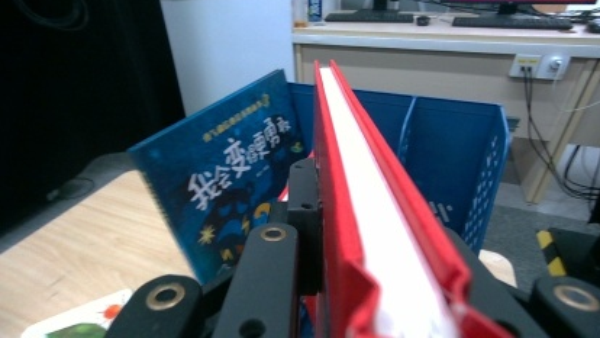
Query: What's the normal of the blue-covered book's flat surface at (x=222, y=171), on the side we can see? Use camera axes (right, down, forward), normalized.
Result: [0.85, 0.04, -0.52]
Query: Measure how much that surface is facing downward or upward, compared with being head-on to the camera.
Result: 4° downward
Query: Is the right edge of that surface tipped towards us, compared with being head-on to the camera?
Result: No
